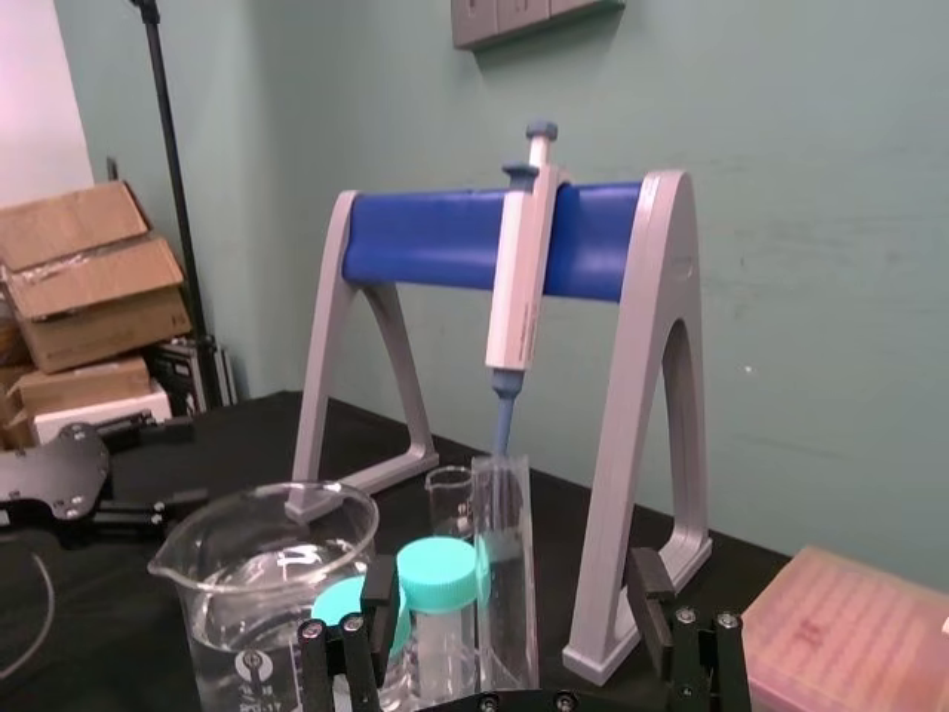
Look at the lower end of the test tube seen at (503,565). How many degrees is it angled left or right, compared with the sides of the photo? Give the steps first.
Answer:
Ends: lower (510,688); upper (498,456)
Result: 3° right
